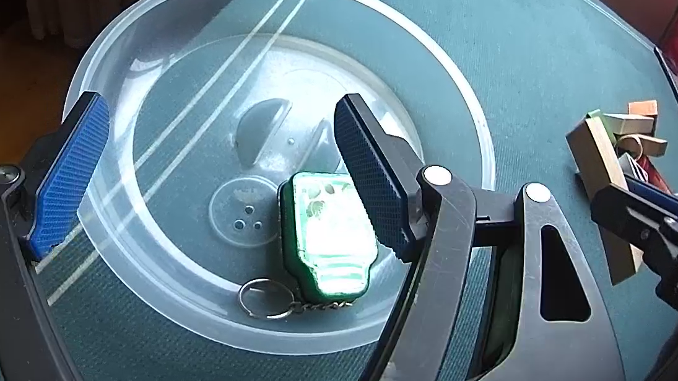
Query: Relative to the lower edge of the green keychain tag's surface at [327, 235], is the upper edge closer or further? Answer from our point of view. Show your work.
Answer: Normal (right, down, forward): x=0.32, y=-0.36, z=-0.88
Result: further
